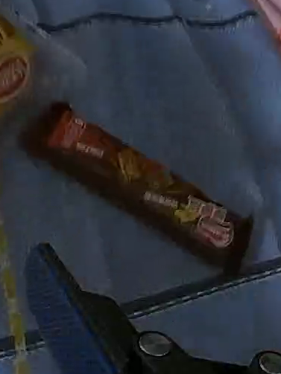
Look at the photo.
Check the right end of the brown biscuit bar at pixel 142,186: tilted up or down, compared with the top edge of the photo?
Down
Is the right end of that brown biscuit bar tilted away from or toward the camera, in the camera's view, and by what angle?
Away from the camera by 7 degrees
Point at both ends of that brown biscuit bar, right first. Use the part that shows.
246,256 and 33,119
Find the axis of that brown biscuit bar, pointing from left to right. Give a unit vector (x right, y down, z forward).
(0.85, 0.52, 0.12)
